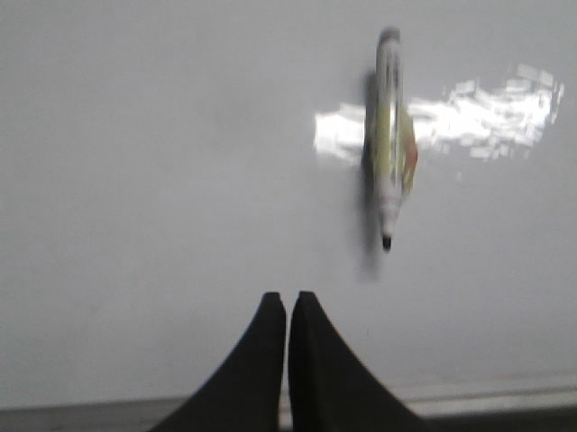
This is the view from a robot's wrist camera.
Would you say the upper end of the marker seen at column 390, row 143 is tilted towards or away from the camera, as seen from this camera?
Away from the camera
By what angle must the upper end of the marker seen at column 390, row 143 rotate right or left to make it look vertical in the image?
Turn it right by 1 degree
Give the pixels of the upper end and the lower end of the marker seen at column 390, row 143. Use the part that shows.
column 389, row 28 and column 393, row 250
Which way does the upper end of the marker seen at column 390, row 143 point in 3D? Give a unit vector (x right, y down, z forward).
x=0.05, y=-0.96, z=0.26
